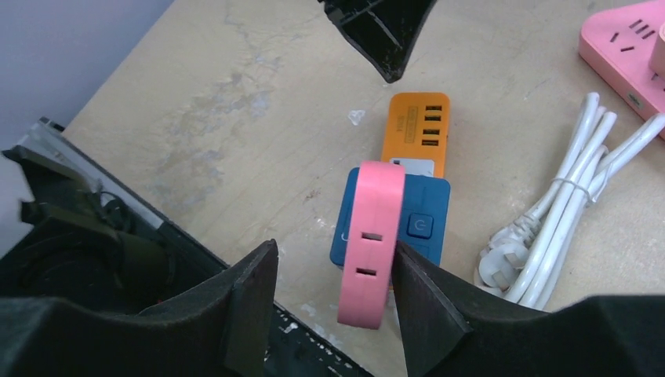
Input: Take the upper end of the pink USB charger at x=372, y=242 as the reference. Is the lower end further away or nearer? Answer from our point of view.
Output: further away
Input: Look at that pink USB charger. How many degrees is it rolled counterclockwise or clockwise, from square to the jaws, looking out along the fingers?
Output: clockwise by 9 degrees
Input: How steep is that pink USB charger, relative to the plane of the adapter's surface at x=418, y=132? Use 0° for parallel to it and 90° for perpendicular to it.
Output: 26 degrees
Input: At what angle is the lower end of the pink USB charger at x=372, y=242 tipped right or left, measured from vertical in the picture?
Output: left by 8 degrees
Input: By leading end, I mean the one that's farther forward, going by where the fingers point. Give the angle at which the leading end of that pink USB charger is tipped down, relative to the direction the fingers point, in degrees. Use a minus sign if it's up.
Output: -50
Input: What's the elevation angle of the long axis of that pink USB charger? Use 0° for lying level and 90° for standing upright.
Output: 25 degrees
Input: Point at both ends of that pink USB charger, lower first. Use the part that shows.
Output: x=360, y=327 and x=383, y=162
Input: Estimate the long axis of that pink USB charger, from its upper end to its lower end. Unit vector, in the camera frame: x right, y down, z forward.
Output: (-0.12, 0.99, 0.11)
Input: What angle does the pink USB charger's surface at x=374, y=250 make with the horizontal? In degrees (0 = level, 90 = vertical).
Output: 29 degrees
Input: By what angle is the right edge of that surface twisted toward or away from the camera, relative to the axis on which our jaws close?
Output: toward by 5 degrees
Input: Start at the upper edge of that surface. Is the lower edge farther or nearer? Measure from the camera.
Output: farther
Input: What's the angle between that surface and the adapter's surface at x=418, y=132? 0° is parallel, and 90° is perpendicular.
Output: 29 degrees
